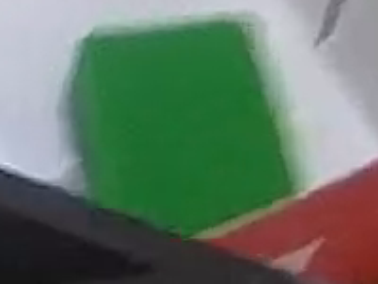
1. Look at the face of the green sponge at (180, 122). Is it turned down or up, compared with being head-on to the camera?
Up
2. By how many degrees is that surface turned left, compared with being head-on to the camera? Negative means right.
-16
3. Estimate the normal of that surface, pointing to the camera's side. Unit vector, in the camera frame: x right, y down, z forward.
(0.23, -0.58, -0.78)
